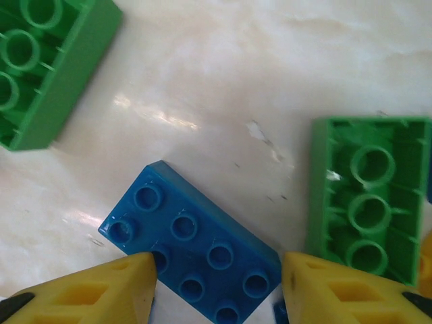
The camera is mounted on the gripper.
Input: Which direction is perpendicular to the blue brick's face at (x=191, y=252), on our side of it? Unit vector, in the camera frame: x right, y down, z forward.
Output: [-0.05, 0.11, -0.99]
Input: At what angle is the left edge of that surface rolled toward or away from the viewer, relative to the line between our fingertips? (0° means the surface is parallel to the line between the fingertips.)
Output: Away by 3 deg.
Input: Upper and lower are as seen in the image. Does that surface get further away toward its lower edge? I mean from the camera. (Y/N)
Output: Y
